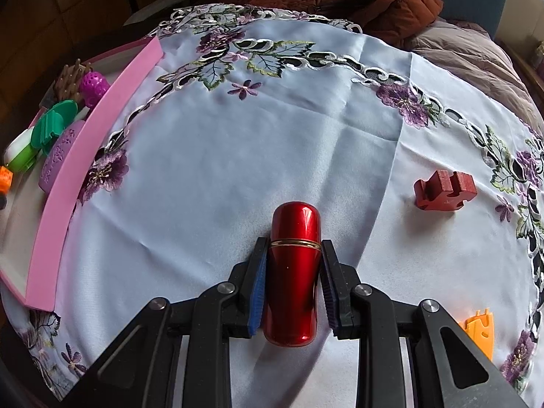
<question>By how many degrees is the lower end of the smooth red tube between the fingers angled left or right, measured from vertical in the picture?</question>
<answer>left by 4°</answer>
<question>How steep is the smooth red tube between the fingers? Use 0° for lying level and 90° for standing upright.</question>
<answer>4°</answer>
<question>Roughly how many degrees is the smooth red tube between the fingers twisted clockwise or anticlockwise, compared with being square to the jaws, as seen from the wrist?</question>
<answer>clockwise by 5°</answer>
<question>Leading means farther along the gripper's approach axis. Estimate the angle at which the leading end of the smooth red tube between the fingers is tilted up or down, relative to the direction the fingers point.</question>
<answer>up by 52°</answer>
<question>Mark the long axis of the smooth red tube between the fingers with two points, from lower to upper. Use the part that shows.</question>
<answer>(x=286, y=347) and (x=297, y=201)</answer>
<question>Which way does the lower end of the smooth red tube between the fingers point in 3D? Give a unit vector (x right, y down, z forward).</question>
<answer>x=-0.10, y=0.94, z=-0.32</answer>
